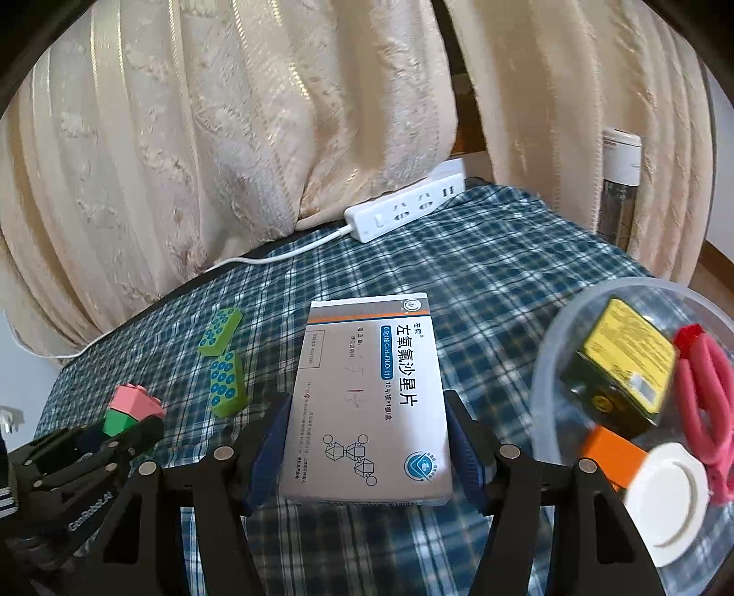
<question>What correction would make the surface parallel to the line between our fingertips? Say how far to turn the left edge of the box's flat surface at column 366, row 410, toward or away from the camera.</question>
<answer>turn it 8 degrees toward the camera</answer>
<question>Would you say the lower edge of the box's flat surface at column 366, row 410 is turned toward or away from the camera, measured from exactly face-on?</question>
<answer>toward the camera</answer>
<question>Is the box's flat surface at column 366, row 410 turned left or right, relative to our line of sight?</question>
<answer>left</answer>
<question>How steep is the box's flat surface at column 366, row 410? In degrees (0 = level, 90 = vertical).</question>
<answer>10 degrees</answer>
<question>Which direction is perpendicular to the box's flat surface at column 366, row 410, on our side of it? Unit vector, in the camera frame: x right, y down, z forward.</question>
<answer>(-0.14, -0.72, -0.68)</answer>
